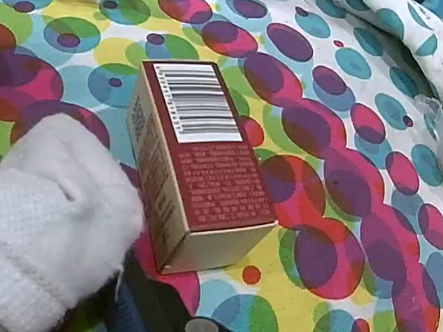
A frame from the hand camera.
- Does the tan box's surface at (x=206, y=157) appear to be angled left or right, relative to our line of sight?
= right
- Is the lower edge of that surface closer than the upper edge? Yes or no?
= yes
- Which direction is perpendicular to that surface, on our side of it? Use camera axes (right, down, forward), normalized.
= [0.36, -0.55, -0.75]
